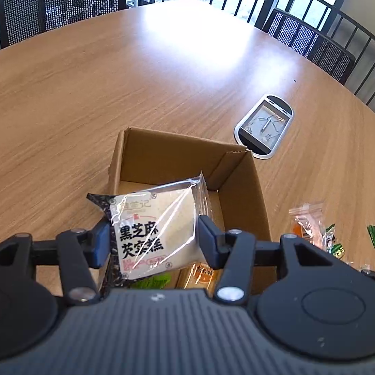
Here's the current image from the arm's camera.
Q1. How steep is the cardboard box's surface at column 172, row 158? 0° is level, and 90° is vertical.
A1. 87°

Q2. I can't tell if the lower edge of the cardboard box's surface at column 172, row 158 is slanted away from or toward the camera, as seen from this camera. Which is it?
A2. Away

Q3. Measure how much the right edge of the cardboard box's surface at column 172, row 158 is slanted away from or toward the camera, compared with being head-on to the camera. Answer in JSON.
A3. {"direction": "away", "degrees": 4}

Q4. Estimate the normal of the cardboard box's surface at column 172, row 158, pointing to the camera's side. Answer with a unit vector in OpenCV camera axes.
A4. x=0.08, y=0.82, z=-0.56

